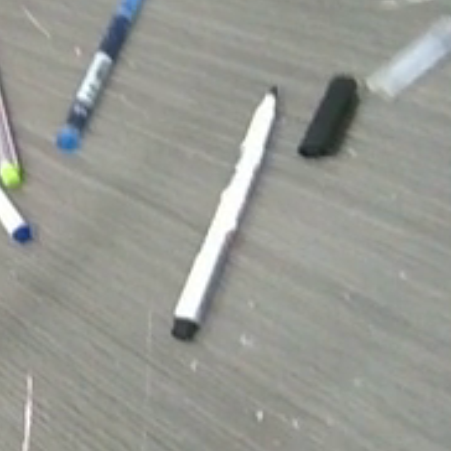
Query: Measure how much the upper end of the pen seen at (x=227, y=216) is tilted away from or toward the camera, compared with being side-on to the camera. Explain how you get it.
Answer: Ends: upper (x=278, y=89); lower (x=178, y=338)
Axis, lower to upper (right, down, forward): x=0.30, y=-0.83, z=0.48
Result: 29° away from the camera
